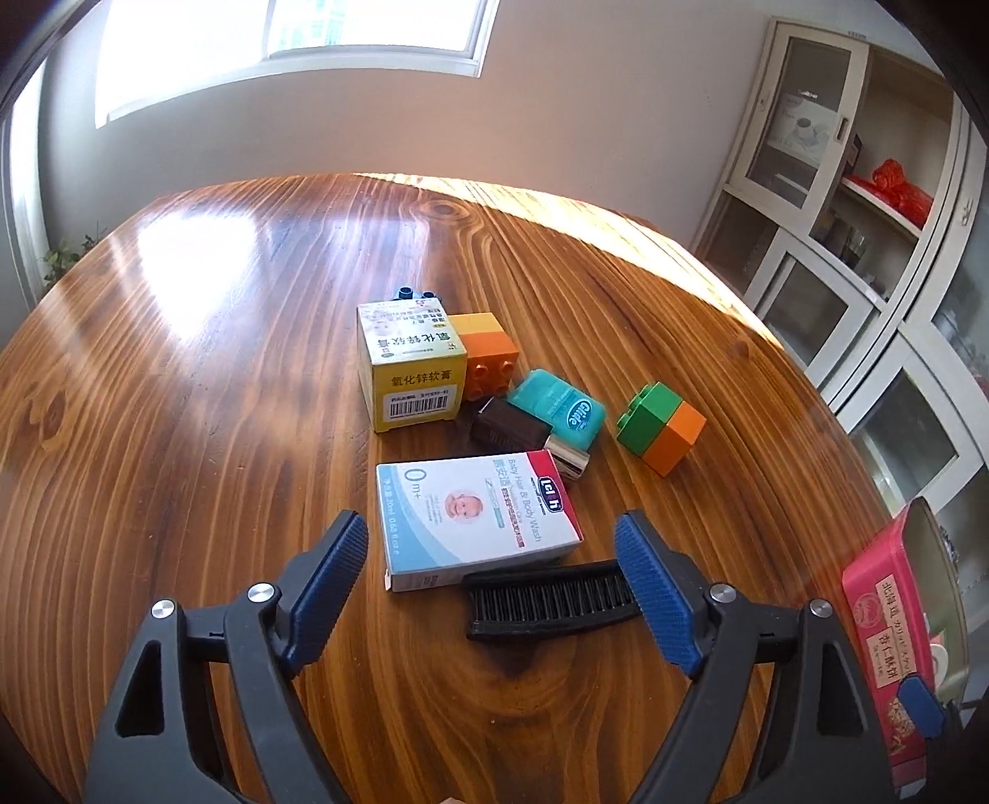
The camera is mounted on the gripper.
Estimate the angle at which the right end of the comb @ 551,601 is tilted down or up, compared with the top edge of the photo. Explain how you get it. Ends: right 636,585; left 465,611
Result: Up by 9 degrees.
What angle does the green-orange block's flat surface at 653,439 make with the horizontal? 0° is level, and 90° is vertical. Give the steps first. Normal (right, down, forward): x=-0.67, y=0.40, z=-0.62
Up: x=0.21, y=-0.68, z=-0.70
Result: 89 degrees.
